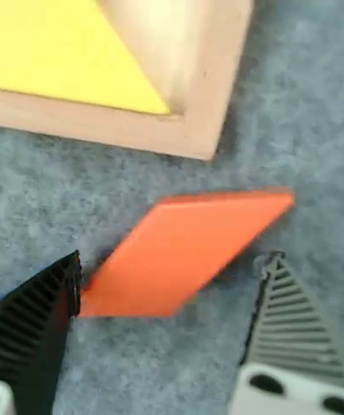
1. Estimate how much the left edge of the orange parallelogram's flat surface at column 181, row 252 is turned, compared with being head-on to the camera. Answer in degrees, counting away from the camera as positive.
-3
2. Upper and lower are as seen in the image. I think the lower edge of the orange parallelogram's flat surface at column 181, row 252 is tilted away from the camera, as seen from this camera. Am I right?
yep
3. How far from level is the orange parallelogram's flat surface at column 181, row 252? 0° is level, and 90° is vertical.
3 degrees
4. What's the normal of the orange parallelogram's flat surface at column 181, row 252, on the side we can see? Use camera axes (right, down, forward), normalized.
[0.02, 0.42, -0.91]
